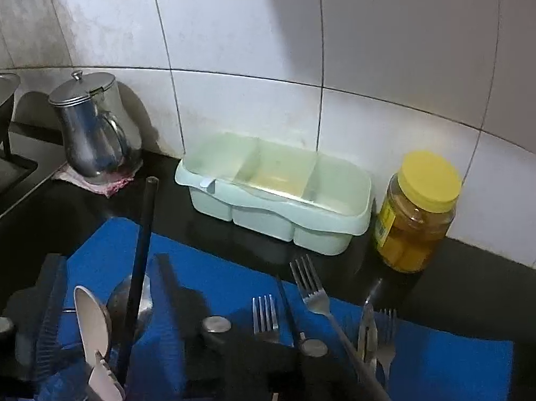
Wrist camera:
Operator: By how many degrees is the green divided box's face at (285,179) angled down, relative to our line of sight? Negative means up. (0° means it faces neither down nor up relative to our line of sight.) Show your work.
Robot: Normal (right, down, forward): (0.06, -0.71, -0.70)
Result: -49
